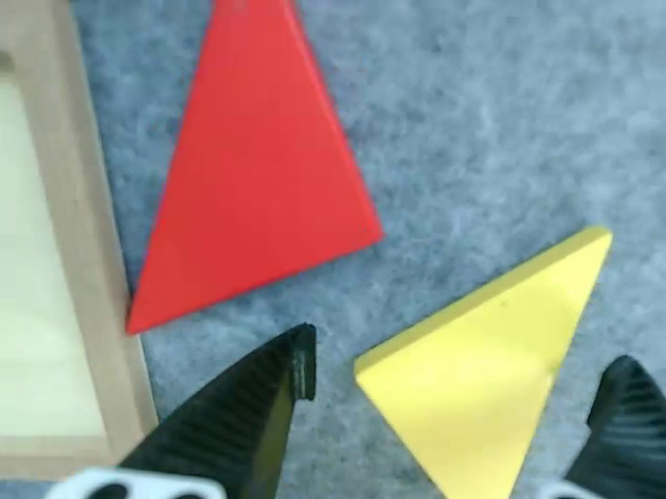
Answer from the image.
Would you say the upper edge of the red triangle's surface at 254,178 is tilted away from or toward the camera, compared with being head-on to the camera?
Toward the camera
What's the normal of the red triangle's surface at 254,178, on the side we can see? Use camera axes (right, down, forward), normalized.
[-0.07, 0.35, -0.93]
